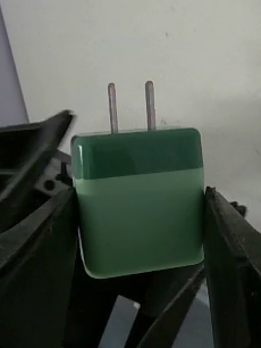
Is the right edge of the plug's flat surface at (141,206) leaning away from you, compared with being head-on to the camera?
yes
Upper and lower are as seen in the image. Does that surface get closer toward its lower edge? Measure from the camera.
no
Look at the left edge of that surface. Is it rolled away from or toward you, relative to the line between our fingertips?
toward me
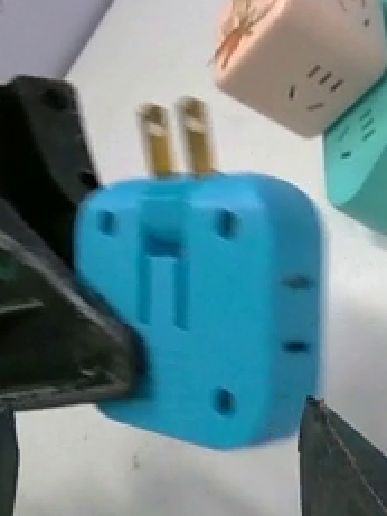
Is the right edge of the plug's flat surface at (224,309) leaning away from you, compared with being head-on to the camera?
no
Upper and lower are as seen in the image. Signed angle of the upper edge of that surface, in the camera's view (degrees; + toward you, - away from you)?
3
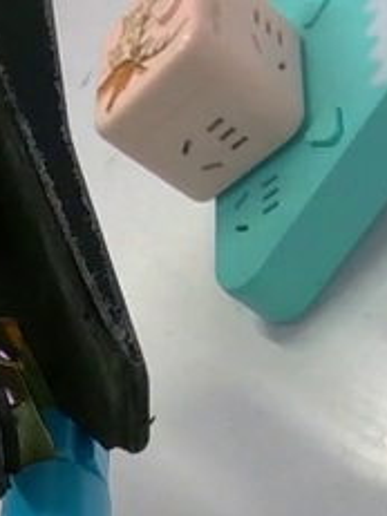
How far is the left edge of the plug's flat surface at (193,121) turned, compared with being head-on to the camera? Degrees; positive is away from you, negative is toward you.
0
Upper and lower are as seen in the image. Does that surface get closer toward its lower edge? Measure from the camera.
no
